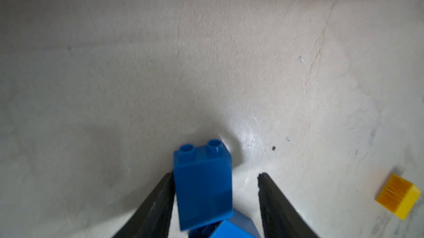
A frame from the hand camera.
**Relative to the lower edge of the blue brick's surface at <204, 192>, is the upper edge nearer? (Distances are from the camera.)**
yes

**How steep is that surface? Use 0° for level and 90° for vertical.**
3°

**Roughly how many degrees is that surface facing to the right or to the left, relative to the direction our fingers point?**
13° right

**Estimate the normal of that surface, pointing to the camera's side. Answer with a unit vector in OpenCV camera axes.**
[0.18, 0.29, -0.94]

